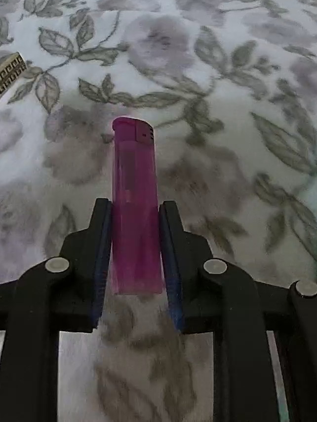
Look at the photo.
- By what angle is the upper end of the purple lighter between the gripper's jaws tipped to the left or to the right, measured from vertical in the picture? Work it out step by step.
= Ends: upper (131,116); lower (140,294)
Result: Left by 3°
